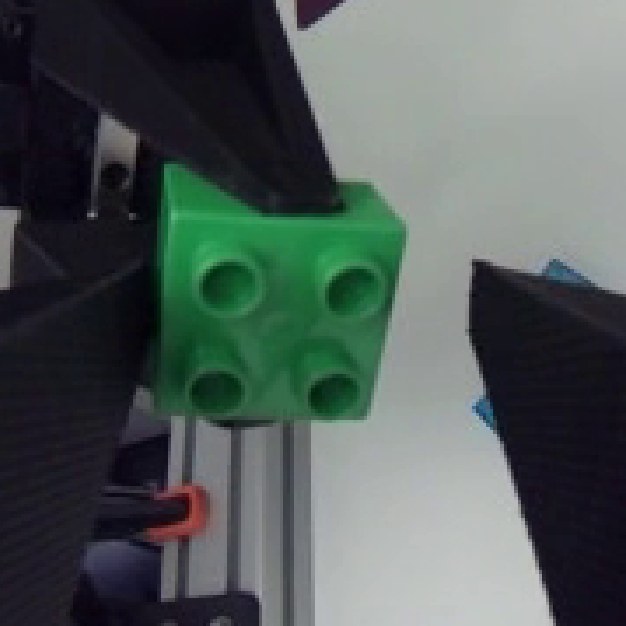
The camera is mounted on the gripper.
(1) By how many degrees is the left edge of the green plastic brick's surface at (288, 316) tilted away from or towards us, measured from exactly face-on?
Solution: 3 degrees towards us
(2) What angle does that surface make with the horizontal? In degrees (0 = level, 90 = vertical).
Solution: 68 degrees
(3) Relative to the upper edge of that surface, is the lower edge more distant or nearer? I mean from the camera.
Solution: more distant
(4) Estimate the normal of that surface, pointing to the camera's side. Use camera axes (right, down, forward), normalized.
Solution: (0.08, 0.43, -0.90)
